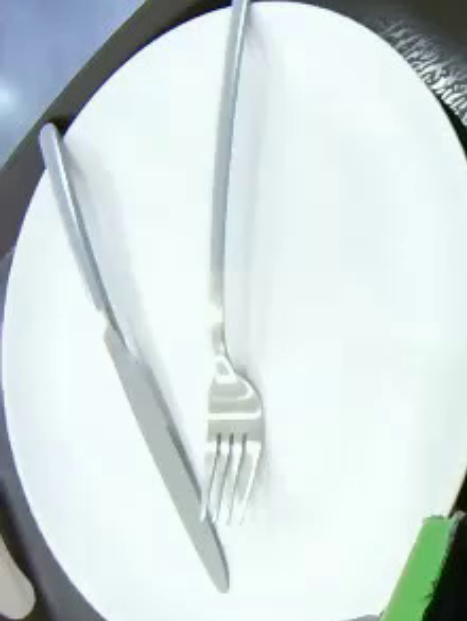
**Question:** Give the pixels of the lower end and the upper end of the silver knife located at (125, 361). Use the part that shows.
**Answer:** (236, 584) and (46, 124)

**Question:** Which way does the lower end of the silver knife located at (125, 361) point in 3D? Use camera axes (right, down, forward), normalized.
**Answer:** (0.42, 0.82, -0.39)

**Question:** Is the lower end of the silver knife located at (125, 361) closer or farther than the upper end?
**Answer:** closer

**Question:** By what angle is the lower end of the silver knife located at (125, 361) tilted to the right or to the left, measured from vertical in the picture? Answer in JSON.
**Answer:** {"direction": "right", "degrees": 22}

